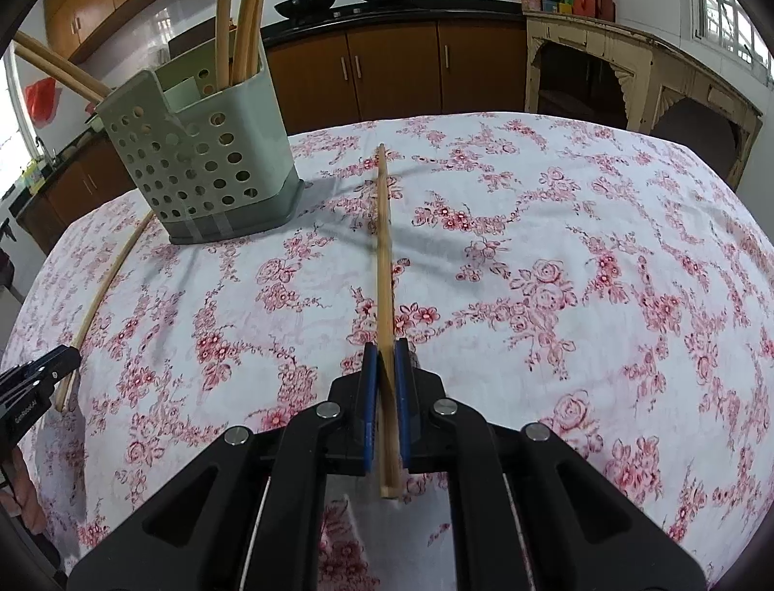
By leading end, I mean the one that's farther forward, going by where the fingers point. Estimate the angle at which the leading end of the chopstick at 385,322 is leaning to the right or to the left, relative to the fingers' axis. Left by 1 degree
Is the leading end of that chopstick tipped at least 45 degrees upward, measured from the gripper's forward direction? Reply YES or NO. NO
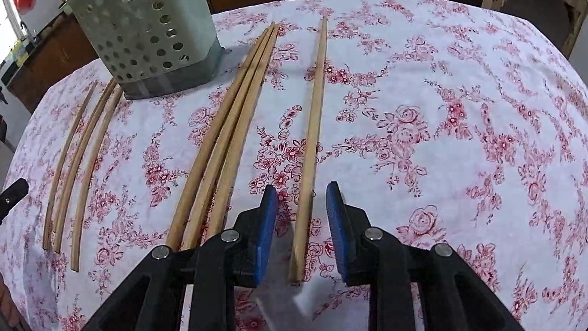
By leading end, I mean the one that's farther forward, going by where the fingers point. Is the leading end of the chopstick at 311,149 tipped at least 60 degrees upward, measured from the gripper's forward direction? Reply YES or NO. NO
